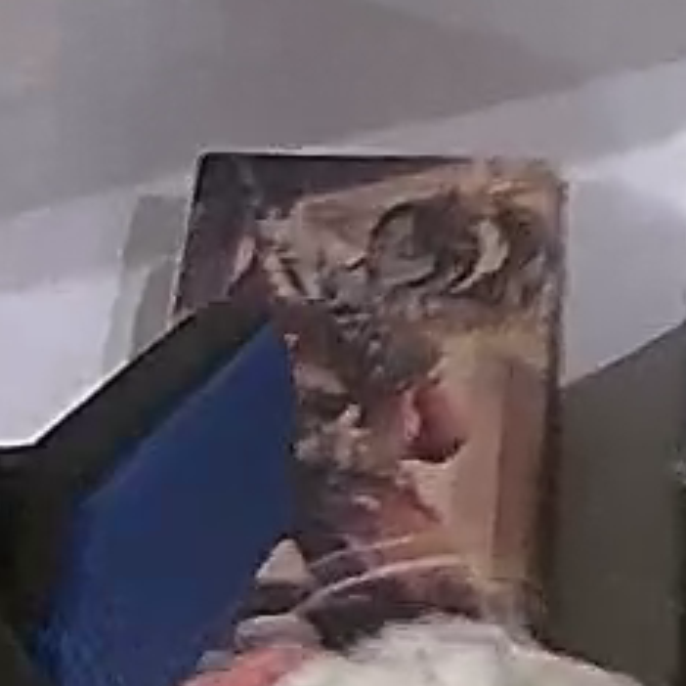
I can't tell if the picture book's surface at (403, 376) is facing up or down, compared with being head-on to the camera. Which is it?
up

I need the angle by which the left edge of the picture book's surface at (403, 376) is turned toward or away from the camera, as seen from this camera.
away from the camera by 6°

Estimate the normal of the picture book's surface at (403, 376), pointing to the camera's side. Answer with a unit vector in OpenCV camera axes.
x=-0.11, y=-0.54, z=-0.83

